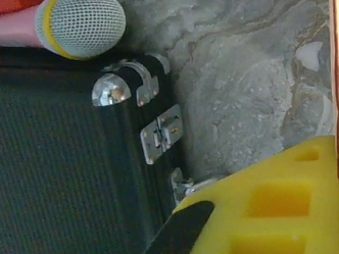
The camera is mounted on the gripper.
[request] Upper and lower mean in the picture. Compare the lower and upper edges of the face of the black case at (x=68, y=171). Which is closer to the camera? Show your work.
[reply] Normal (right, down, forward): (-0.53, 0.49, -0.69)
Result: Upper
